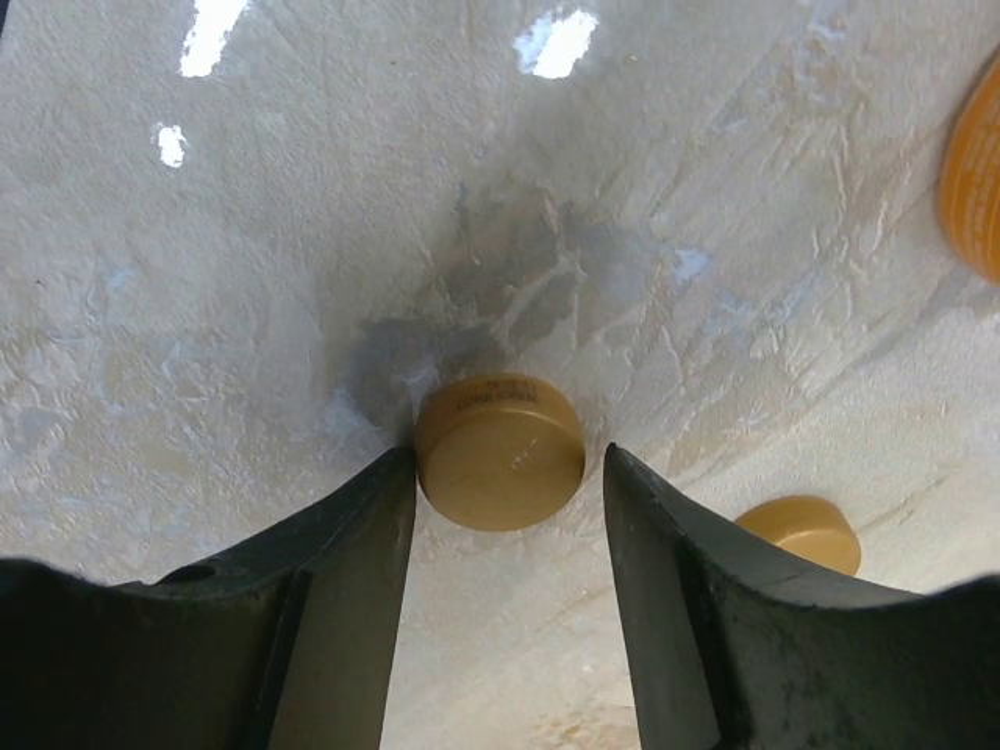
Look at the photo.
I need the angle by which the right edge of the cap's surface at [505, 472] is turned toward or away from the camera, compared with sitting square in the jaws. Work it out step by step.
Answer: Normal (right, down, forward): (0.06, 0.50, -0.86)
Line between the fingertips: (1.00, 0.00, -0.02)
Result: 5 deg away
